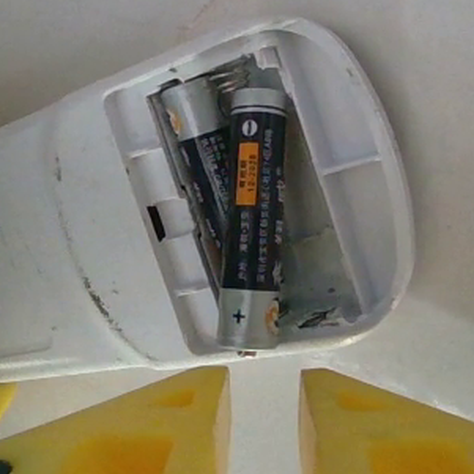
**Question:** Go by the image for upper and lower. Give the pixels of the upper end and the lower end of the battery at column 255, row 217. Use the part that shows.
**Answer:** column 260, row 88 and column 249, row 349

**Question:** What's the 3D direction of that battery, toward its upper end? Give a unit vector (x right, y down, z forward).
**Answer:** (0.04, -0.99, -0.13)

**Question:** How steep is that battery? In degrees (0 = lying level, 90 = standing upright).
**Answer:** 11°.

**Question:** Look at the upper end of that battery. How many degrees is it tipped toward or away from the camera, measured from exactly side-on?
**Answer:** 6° toward the camera.

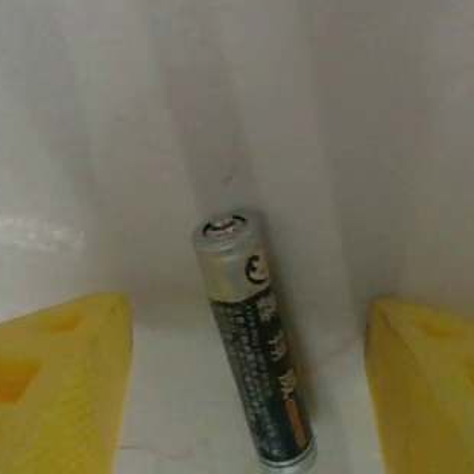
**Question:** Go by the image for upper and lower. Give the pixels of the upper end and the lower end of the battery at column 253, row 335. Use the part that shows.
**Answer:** column 219, row 215 and column 291, row 471

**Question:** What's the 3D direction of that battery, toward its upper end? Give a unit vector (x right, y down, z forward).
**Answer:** (-0.25, -0.88, -0.41)

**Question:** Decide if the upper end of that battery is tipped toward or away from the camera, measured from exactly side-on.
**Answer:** Toward the camera.

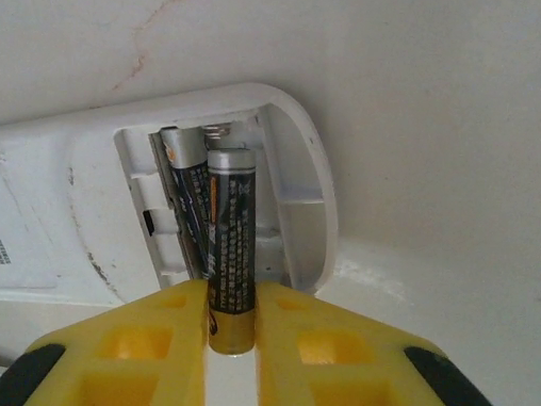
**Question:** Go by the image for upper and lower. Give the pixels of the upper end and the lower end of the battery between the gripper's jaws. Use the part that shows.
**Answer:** column 234, row 149 and column 231, row 354

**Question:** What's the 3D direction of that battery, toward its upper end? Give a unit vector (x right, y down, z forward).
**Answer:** (0.03, -0.96, -0.26)

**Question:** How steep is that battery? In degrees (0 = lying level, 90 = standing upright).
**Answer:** 12°.

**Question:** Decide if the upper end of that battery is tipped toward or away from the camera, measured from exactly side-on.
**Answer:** Toward the camera.

